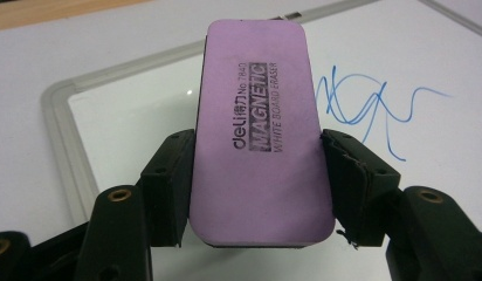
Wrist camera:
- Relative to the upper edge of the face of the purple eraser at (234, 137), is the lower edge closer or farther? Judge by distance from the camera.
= closer
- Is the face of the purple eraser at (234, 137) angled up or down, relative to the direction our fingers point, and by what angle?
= up by 40°
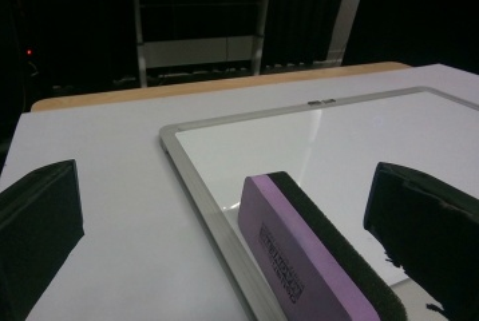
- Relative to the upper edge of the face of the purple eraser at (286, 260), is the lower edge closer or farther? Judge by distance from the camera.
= farther
